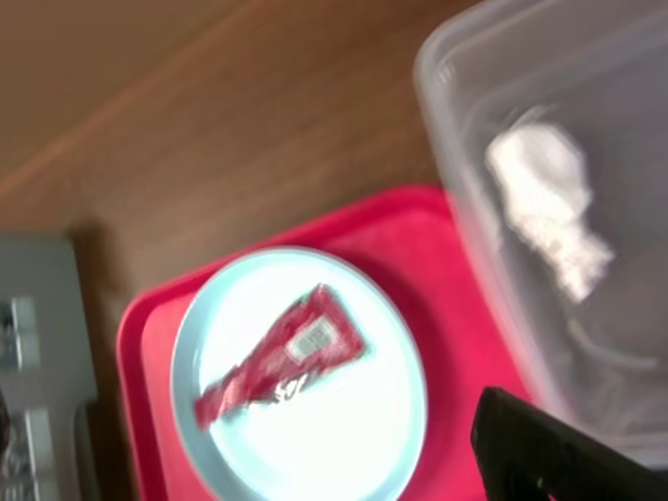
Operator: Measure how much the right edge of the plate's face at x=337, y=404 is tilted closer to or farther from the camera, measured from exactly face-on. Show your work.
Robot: Normal (right, down, forward): (-0.35, -0.06, -0.93)
Result: 21 degrees closer
